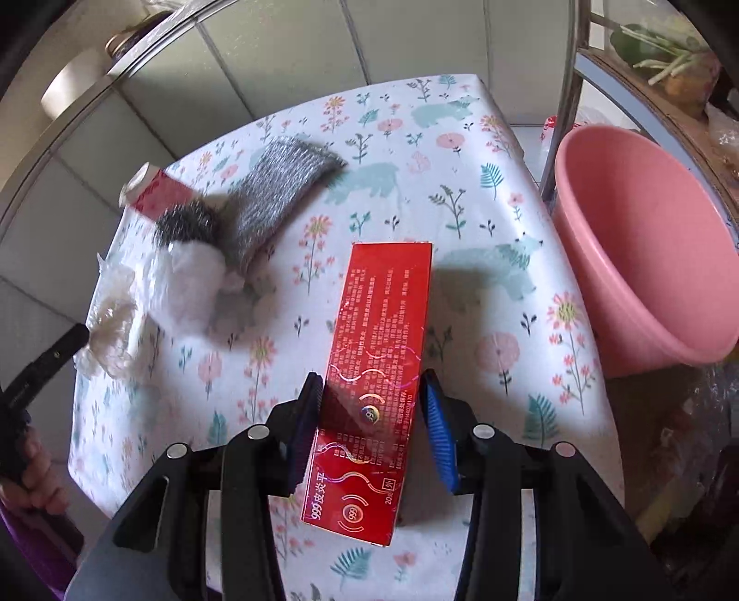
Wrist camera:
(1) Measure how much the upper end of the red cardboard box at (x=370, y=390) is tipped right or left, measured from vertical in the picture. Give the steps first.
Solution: Ends: upper (x=393, y=237); lower (x=344, y=540)
Result: Right by 9 degrees.
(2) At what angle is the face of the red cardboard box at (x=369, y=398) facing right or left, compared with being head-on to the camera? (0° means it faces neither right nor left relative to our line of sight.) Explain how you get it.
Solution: Normal (right, down, forward): x=-0.27, y=-0.41, z=-0.87
Result: Left by 16 degrees.
